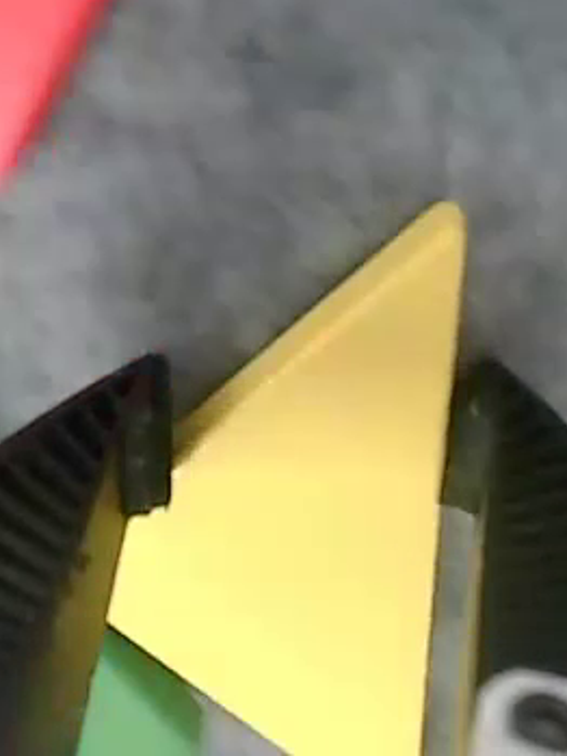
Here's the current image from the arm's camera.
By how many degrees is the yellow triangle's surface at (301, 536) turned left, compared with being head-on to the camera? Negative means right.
2
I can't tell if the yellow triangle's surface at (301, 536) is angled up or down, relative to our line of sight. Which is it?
down
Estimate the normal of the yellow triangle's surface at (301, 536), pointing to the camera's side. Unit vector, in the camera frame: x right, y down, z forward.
(-0.04, 0.54, -0.84)
